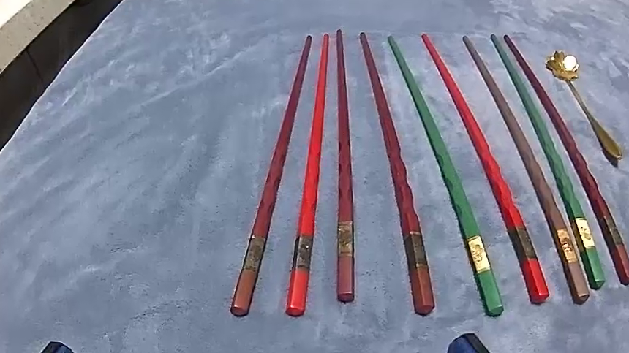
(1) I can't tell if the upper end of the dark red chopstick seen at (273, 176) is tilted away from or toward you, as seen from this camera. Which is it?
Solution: away
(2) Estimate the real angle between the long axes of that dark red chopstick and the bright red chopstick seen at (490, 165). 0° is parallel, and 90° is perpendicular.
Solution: 10 degrees
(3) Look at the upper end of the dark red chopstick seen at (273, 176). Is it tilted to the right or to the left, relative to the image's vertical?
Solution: right
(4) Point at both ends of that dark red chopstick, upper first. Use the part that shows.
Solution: (309, 36) and (237, 316)
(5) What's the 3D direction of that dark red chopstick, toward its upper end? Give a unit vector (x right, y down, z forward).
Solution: x=0.12, y=-0.71, z=0.70
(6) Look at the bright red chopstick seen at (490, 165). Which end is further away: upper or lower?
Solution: upper
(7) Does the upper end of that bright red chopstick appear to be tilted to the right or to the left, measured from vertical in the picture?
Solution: left
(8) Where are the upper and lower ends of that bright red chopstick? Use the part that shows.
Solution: (422, 34) and (542, 302)
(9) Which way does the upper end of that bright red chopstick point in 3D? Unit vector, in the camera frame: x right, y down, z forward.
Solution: x=-0.05, y=-0.69, z=0.72
